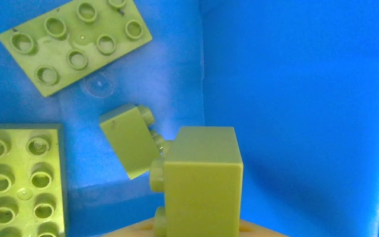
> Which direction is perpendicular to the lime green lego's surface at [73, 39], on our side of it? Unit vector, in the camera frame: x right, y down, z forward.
[0.36, 0.21, -0.91]
